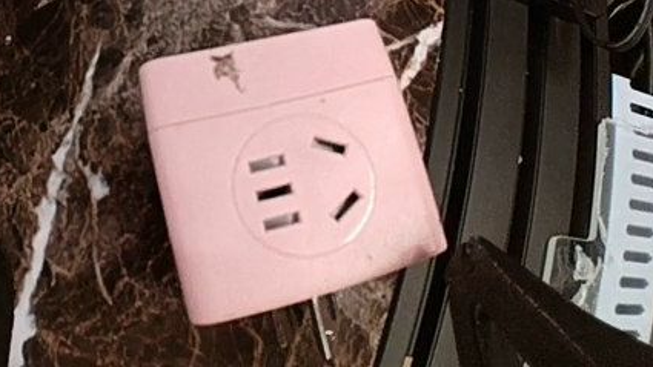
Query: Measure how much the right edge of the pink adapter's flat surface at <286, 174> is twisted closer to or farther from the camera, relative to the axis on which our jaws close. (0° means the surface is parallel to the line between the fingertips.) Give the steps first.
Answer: Normal (right, down, forward): [0.26, -0.10, -0.96]
Line between the fingertips: [0.98, -0.05, 0.17]
Result: farther by 6°
